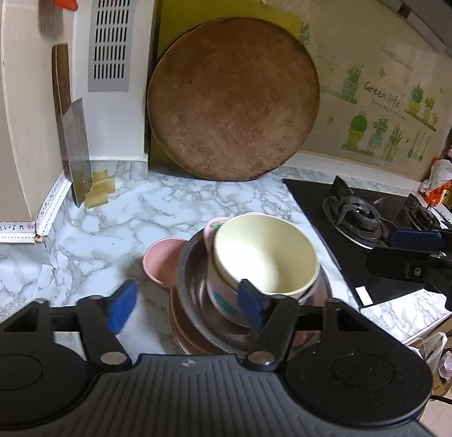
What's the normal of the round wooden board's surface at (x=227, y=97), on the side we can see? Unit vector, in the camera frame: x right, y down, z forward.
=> [0.26, 0.67, -0.70]
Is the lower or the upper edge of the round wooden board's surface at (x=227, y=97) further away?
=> Lower.
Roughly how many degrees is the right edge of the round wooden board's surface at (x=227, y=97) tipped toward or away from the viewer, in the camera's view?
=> Away by 17 degrees.
